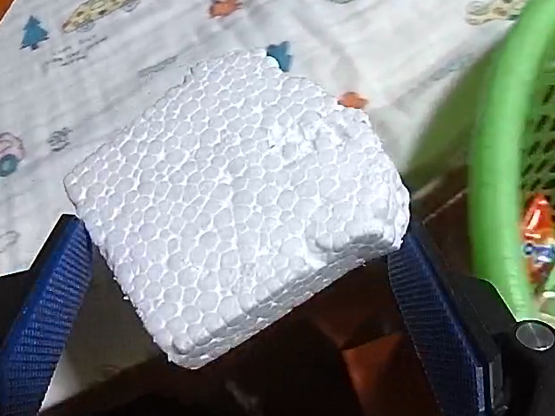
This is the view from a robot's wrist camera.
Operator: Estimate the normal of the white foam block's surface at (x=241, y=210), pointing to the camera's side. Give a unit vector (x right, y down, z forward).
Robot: [-0.19, -0.47, -0.86]
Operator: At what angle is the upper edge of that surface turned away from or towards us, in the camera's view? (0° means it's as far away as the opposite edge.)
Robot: Away from us by 29 degrees.
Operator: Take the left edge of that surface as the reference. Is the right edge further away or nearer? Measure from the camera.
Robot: Nearer.
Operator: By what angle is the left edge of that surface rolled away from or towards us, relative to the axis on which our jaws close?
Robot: Away from us by 14 degrees.
